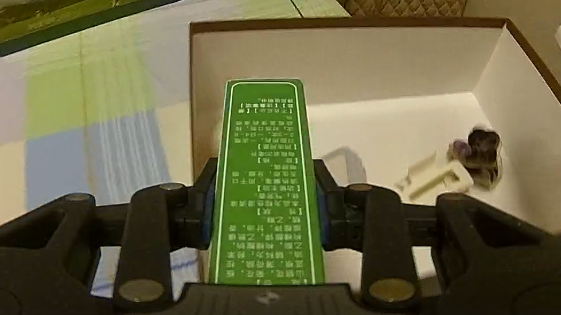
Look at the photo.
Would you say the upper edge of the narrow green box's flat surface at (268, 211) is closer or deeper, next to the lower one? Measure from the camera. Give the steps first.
Normal (right, down, forward): x=0.01, y=-0.69, z=-0.73
Result: Deeper.
